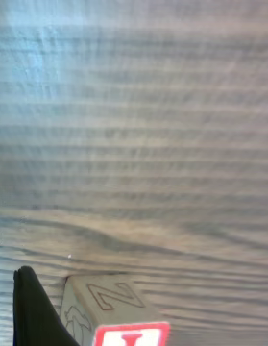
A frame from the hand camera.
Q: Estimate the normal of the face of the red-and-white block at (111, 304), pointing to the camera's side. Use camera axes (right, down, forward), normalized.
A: x=0.19, y=-0.95, z=-0.26
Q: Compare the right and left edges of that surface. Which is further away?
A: Right
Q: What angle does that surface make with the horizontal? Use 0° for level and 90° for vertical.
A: 89°
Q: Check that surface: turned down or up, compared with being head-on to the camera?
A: Up
